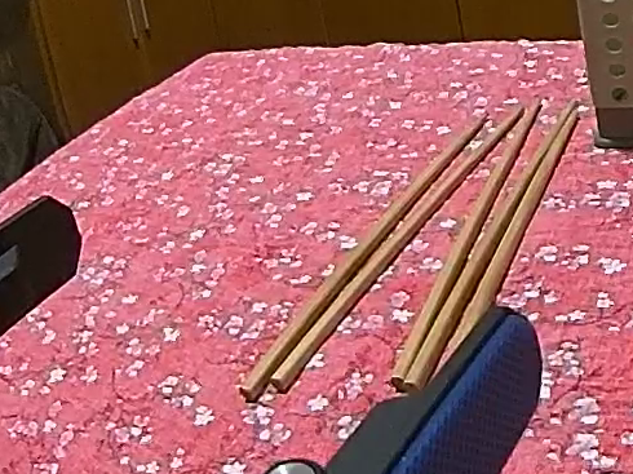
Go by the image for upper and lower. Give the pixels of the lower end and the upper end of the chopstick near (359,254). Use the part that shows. (243,397) and (485,115)
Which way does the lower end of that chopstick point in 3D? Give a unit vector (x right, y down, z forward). [-0.55, 0.53, -0.65]
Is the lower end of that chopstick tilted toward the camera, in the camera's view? yes
